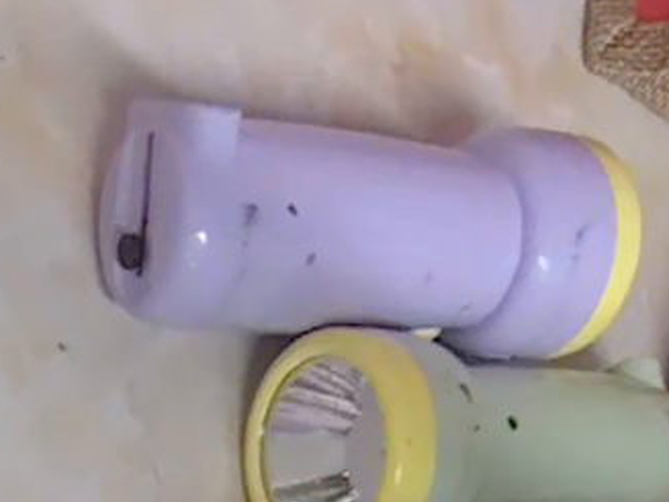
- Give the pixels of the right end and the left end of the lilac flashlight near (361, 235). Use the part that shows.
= (637, 262) and (98, 208)
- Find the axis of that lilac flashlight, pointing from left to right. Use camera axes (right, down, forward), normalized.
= (0.76, 0.08, 0.64)
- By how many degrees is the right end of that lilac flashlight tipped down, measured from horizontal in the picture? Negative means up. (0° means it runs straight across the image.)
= 6
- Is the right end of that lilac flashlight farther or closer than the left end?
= farther
